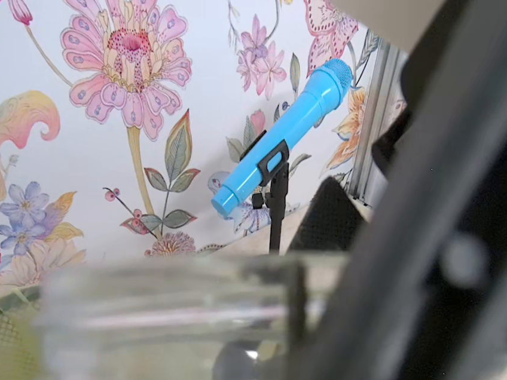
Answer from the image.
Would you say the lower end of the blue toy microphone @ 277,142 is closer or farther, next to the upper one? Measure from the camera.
Closer.
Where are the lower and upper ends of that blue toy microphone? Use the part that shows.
217,210 and 347,64
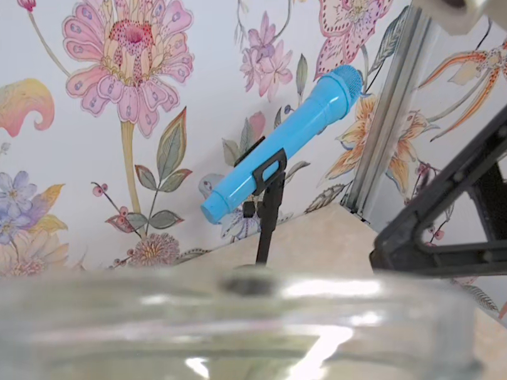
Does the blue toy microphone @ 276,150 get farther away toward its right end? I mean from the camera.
Yes.
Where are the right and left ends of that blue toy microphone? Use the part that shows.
359,72 and 205,216
